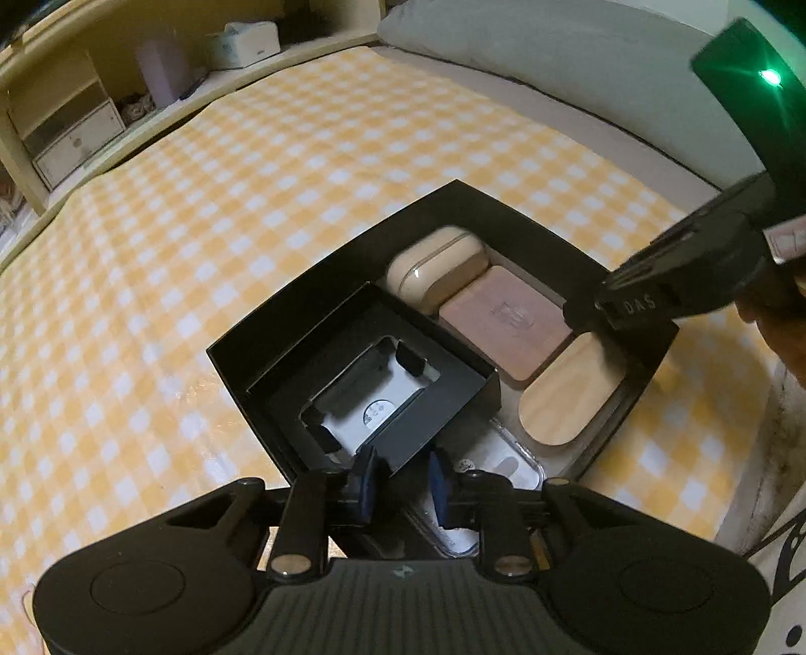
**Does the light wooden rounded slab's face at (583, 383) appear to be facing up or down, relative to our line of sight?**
up

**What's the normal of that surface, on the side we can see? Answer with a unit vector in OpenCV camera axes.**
[-0.11, -0.54, -0.83]

